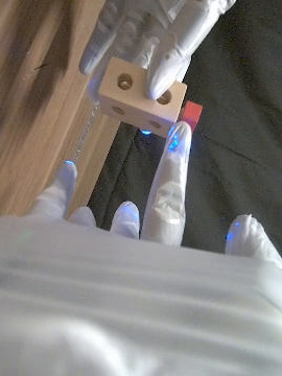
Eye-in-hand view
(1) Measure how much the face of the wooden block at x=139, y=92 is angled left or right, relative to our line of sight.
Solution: 4° right
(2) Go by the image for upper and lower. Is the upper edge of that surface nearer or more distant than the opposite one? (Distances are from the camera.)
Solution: more distant
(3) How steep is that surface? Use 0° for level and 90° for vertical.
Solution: 89°
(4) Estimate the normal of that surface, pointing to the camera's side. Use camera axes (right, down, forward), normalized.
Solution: (0.07, -0.18, -0.98)
